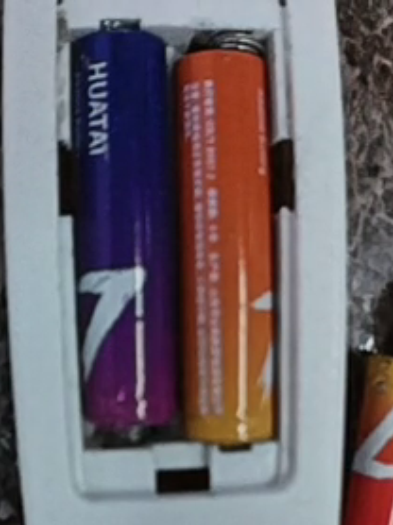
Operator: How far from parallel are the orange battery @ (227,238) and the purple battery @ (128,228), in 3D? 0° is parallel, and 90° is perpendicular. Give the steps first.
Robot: Ends: lower (225,444); upper (227,32)
Axis, upper to lower (right, down, forward): [-0.01, 1.00, -0.06]
Other ends: upper (129,23); lower (130,433)
Other axis, lower to upper: [0.00, -1.00, 0.05]
Result: 0 deg.
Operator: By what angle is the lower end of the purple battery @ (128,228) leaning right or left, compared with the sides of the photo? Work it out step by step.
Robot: Ends: lower (130,433); upper (129,23)
Result: 0 deg.
